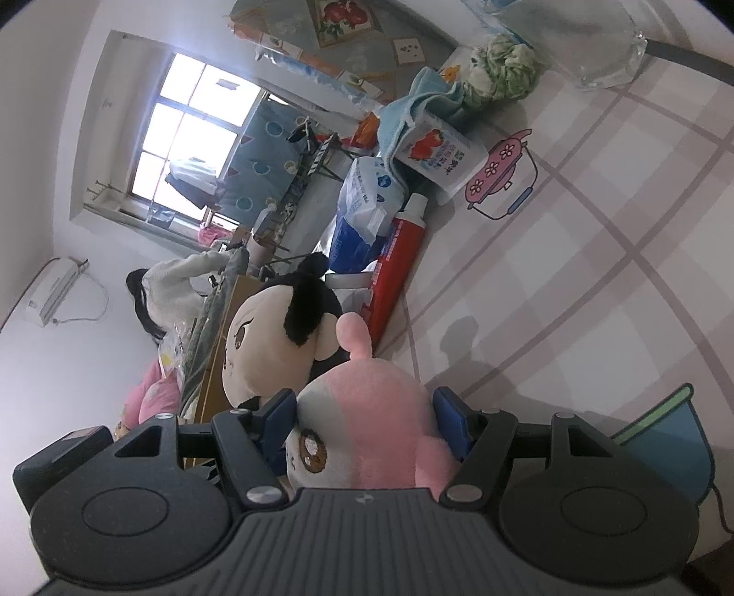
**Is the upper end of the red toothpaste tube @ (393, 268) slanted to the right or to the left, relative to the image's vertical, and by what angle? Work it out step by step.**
Ends: upper (419, 194); lower (366, 342)
Result: 20 deg right

